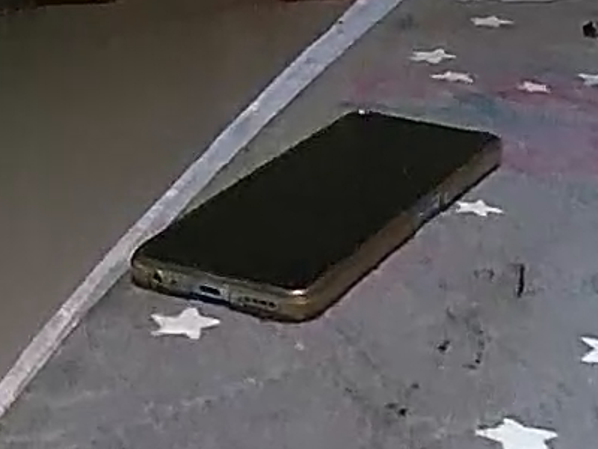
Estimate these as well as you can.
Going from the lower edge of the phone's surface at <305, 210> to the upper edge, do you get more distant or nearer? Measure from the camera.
More distant.
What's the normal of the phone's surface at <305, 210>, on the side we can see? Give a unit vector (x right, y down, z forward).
[-0.05, -0.90, -0.43]
